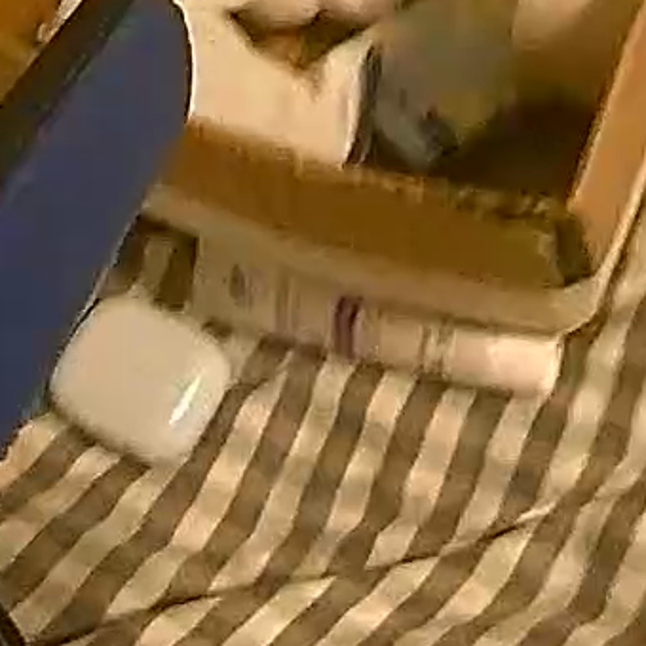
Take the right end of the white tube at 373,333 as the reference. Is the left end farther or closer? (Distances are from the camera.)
Farther.
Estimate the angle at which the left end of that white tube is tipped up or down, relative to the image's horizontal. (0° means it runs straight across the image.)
14° up.
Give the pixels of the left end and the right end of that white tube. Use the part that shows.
189,280 and 560,373
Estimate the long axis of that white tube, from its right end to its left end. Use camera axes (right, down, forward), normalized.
x=-0.89, y=-0.22, z=0.41
